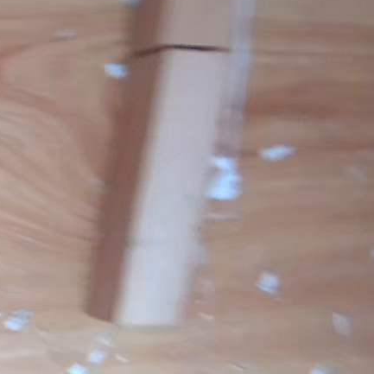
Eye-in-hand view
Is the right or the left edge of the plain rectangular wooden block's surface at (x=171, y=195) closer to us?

Left.

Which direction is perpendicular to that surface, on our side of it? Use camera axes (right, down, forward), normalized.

[0.68, 0.05, -0.73]

